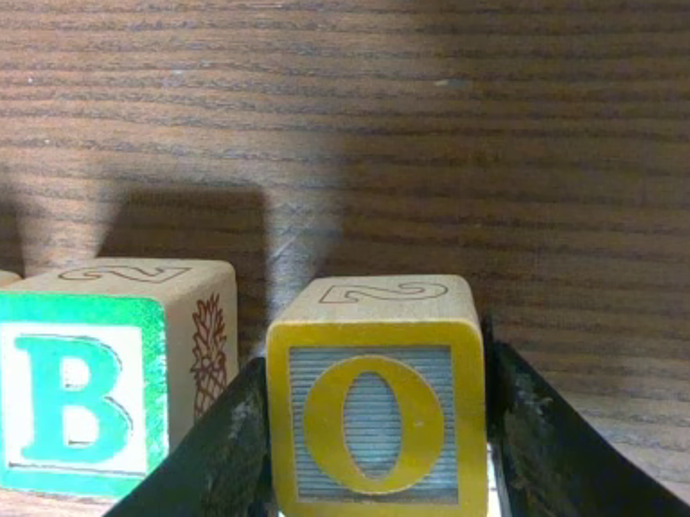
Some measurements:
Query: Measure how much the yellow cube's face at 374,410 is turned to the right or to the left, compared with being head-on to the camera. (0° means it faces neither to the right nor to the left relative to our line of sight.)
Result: 3° left
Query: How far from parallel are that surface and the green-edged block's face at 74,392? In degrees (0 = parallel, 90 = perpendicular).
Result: 4°
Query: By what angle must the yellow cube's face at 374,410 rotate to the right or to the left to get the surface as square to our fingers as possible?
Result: Turn it 3° right
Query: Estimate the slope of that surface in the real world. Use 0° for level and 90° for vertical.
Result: 5°
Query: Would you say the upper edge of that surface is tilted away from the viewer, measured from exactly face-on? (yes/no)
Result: No
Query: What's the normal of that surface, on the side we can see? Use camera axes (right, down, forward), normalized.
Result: x=-0.10, y=0.11, z=-0.99
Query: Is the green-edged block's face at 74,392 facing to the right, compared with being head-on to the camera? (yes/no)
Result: No
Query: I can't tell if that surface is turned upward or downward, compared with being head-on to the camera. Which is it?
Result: Down
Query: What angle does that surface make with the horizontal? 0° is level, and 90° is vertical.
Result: 1°
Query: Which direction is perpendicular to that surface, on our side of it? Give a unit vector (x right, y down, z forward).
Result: x=-0.15, y=0.16, z=-0.98
